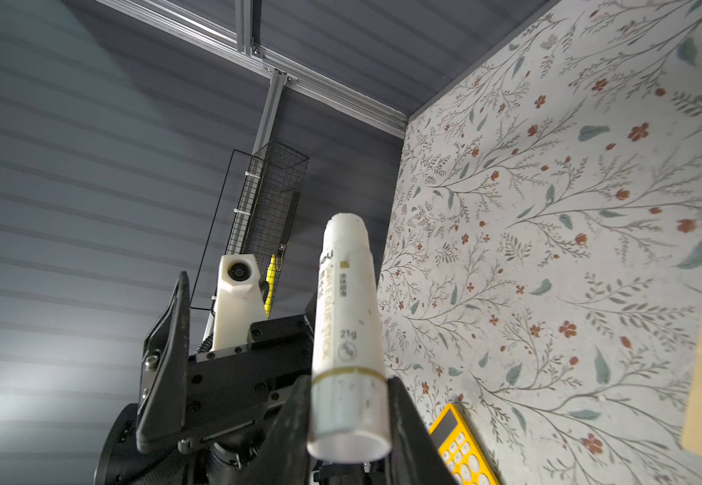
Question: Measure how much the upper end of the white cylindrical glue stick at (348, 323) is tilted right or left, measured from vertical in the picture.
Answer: Left by 2°

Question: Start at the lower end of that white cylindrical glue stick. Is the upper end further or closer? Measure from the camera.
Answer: Further

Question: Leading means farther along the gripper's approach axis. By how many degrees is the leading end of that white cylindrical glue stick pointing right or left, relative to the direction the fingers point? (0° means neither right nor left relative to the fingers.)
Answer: Left by 1°

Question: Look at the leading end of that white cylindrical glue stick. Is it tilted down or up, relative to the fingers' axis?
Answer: Up

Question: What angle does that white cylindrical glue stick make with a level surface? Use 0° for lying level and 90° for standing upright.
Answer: 4°

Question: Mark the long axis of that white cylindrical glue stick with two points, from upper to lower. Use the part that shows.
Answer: (345, 213) and (352, 463)

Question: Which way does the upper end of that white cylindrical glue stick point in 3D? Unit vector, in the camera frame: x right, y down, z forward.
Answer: (-0.03, -0.64, 0.77)

